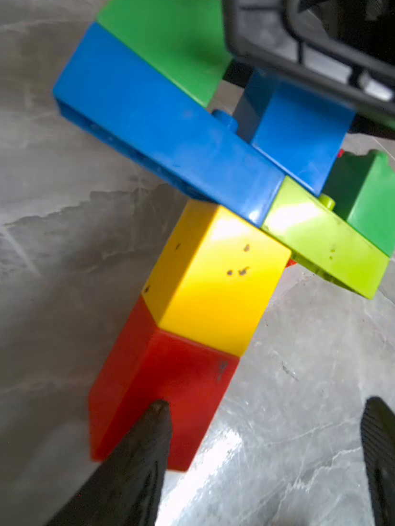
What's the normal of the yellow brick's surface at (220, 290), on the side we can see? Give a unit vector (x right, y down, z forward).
x=0.21, y=0.26, z=-0.94
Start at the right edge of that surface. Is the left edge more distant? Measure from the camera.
Nope.
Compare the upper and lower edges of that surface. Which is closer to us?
The upper edge.
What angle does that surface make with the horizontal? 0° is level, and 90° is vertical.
34 deg.
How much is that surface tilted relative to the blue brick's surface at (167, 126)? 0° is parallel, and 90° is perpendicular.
8 deg.
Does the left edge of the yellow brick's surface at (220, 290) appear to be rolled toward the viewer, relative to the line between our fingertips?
Yep.
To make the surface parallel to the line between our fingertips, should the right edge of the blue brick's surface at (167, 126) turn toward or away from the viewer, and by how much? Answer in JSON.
{"turn": "toward", "degrees": 21}
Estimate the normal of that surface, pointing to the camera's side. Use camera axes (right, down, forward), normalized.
x=0.15, y=0.14, z=-0.98
